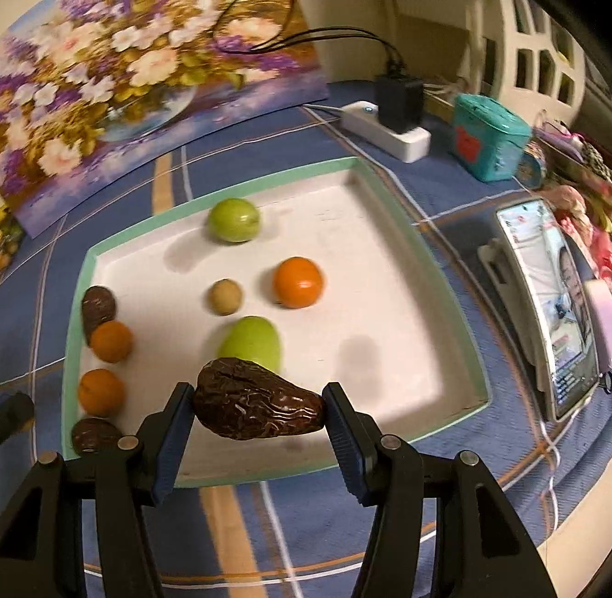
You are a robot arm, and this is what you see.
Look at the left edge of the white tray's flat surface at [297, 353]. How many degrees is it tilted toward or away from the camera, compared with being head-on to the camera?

Away by 7 deg.

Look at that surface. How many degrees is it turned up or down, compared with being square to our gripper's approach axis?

Up by 41 deg.

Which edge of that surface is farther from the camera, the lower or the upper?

Upper.

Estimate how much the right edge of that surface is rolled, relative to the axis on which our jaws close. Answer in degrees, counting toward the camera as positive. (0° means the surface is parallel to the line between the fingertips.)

15

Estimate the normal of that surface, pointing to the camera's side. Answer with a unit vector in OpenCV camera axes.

x=-0.09, y=-0.48, z=-0.87

